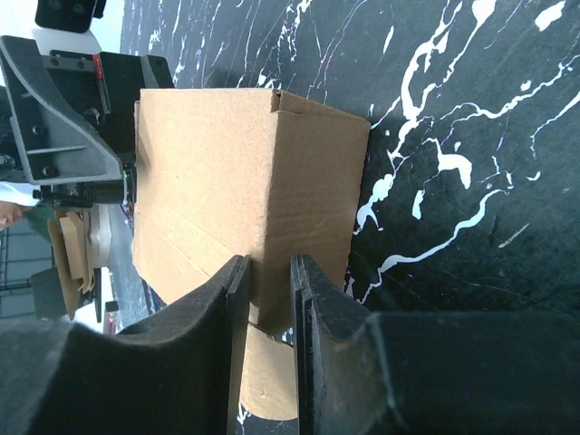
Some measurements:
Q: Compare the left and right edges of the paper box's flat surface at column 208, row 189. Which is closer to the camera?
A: the right edge
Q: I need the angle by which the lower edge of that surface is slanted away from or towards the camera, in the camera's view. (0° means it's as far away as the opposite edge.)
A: away from the camera by 1 degree
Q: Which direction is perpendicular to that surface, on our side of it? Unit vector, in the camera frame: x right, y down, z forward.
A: x=-0.77, y=0.05, z=-0.63
